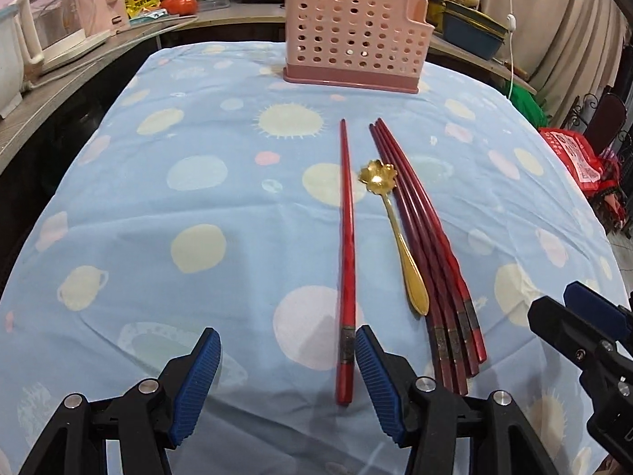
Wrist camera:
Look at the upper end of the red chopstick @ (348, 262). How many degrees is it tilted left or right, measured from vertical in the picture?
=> 0°
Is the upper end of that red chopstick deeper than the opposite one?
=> yes
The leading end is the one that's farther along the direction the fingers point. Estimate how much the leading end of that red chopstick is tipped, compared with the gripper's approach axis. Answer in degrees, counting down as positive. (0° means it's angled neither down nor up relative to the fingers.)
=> -43
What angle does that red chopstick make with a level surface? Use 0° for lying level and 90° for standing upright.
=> 1°
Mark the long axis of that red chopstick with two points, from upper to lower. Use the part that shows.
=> (342, 119) and (343, 405)
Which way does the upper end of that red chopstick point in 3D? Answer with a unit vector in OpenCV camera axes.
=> [0.05, -0.80, 0.60]
